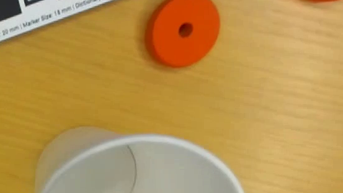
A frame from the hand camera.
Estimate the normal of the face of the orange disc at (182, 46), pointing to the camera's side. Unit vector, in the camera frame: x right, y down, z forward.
x=0.34, y=0.15, z=-0.93
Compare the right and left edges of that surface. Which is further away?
right
